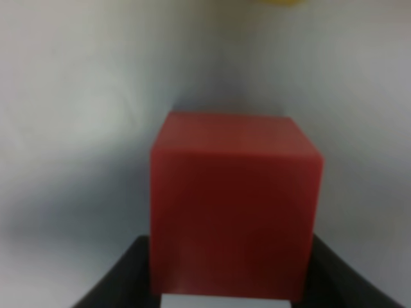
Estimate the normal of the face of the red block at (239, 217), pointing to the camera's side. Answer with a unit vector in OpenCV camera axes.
(0.00, 0.30, -0.95)
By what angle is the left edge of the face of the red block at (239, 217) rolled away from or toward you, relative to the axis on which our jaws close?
away by 2 deg
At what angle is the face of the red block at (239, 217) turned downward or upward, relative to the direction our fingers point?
up by 5 deg
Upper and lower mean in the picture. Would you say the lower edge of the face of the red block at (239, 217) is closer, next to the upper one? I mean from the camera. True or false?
false
